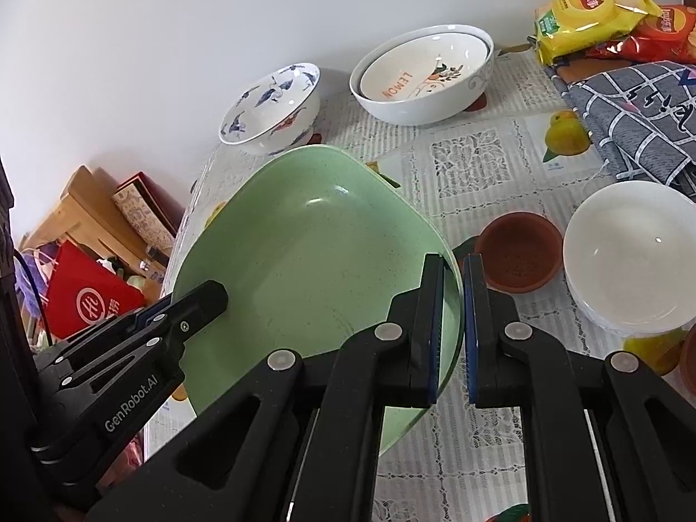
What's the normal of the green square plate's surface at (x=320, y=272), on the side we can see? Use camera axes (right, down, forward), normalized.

x=-0.48, y=-0.24, z=-0.84

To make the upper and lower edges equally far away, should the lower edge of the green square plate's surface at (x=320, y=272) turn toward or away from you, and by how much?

turn it away from me by 15 degrees

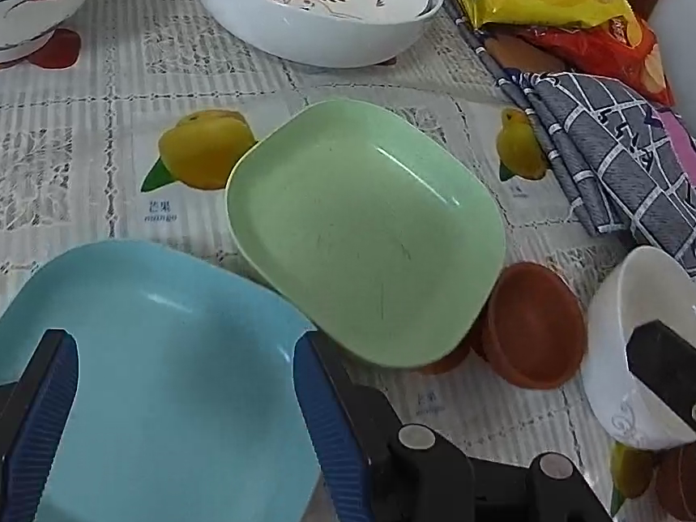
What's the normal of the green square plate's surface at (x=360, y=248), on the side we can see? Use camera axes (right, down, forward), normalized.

x=0.32, y=-0.46, z=-0.83

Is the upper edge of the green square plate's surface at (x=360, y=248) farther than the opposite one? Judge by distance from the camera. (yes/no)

yes

